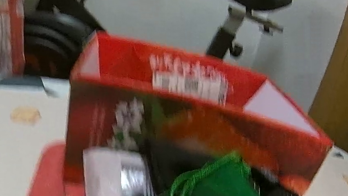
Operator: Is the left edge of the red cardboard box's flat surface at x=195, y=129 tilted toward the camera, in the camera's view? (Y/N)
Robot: Y
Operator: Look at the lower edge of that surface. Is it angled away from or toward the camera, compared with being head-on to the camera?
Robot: away
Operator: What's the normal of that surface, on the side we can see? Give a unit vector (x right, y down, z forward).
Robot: (0.10, 0.37, -0.92)
